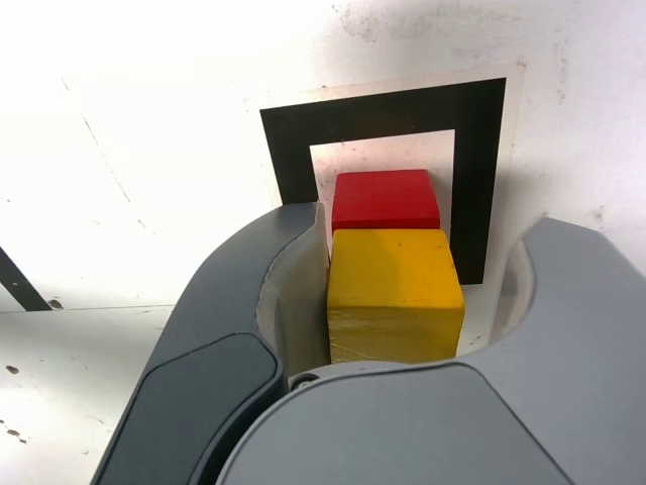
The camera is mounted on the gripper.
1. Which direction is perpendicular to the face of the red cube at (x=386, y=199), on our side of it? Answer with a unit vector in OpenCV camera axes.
(-0.09, -0.80, -0.59)
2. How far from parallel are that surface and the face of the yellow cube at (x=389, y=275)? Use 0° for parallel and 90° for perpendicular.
4°
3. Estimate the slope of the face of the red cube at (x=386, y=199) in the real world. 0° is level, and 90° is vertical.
90°
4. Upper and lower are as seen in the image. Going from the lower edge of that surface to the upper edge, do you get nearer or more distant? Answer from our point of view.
more distant
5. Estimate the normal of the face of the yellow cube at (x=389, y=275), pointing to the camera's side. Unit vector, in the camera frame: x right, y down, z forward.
(-0.06, -0.77, -0.64)
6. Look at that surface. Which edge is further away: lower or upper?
upper
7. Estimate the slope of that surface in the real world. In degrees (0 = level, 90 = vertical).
87°
